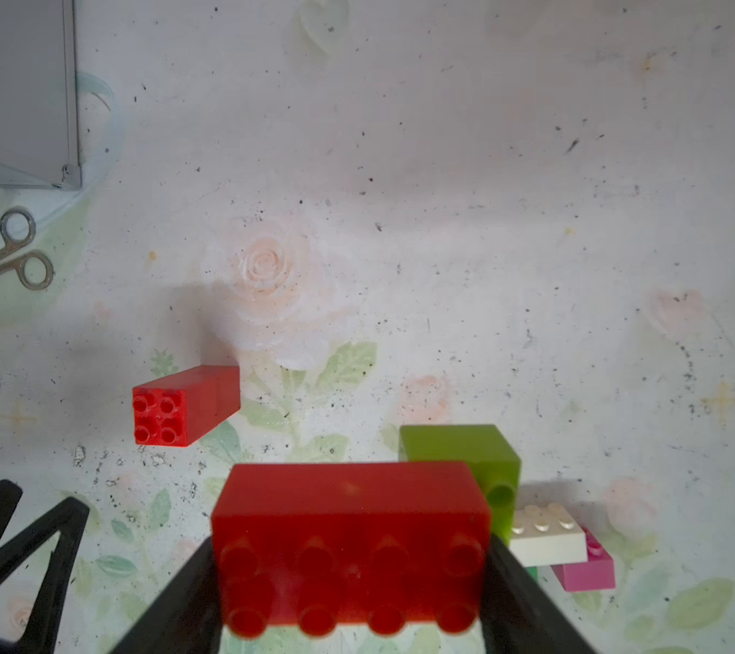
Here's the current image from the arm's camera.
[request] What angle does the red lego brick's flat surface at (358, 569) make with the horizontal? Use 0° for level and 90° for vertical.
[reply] 8°
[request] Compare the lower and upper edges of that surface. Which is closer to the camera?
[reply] upper
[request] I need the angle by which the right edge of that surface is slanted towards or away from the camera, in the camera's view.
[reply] 3° away
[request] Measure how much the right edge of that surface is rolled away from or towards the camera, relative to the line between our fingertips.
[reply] 2° away
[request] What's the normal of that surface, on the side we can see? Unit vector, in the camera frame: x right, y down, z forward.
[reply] x=0.06, y=0.12, z=-0.99
